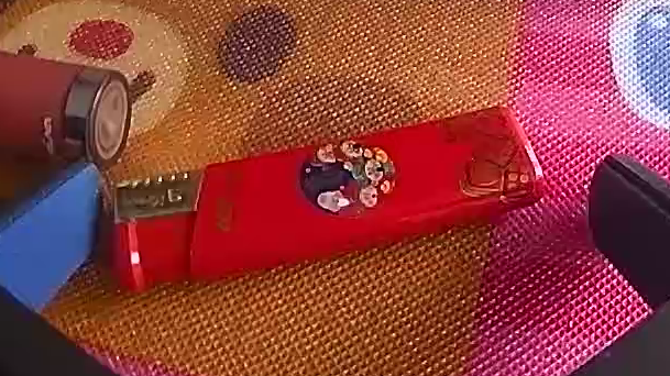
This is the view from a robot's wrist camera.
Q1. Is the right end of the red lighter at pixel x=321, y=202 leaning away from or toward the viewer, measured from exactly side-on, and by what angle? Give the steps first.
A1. Ends: right x=534, y=148; left x=106, y=245
Axis, left to right (right, down, forward): (0.97, -0.22, 0.12)
Result: away from the viewer by 6 deg

